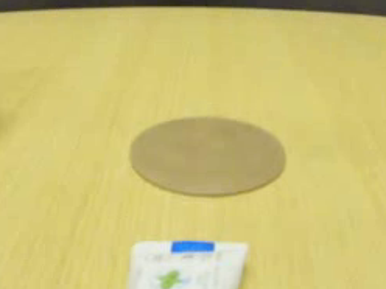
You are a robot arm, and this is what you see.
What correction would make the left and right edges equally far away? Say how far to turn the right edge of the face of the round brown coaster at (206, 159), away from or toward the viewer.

turn it toward the viewer by 4 degrees

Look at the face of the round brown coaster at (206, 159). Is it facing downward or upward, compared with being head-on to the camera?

upward

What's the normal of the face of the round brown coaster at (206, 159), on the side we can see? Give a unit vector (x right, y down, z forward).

x=0.03, y=-0.86, z=-0.52

